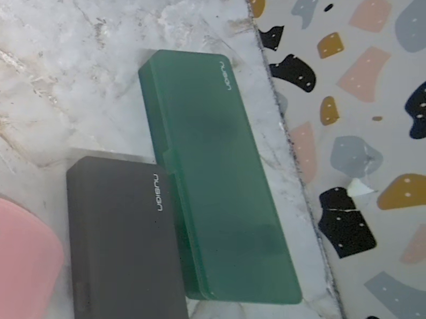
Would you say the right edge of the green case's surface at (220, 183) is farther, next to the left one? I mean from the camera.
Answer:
yes
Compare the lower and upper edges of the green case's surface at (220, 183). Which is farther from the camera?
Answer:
upper
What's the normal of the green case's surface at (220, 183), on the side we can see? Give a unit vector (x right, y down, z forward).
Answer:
(0.63, -0.35, -0.69)
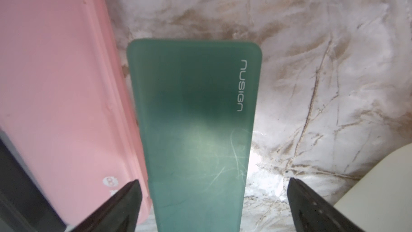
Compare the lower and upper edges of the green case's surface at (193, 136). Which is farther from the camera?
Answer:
lower
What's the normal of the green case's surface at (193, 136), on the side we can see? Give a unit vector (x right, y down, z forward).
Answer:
(-0.01, 0.47, -0.88)
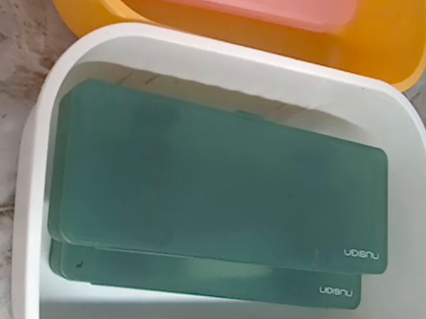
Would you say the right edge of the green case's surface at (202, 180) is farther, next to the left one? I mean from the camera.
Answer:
yes
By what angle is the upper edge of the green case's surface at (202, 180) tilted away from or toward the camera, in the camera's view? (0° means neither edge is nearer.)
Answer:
away by 5°
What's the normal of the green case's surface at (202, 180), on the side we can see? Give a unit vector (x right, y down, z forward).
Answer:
(0.59, -0.11, -0.80)
